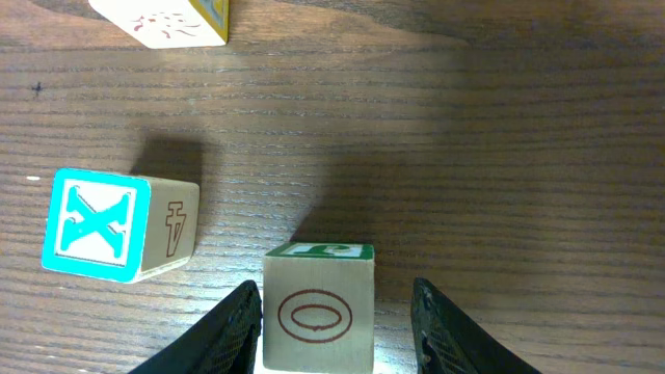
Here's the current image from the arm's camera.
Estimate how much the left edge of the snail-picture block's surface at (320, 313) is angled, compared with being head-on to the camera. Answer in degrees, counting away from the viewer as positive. 8
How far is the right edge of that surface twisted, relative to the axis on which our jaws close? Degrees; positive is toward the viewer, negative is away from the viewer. 5
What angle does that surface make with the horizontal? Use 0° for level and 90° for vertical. 1 degree.
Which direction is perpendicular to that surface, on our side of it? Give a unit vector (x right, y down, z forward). [-0.09, -0.05, -0.99]
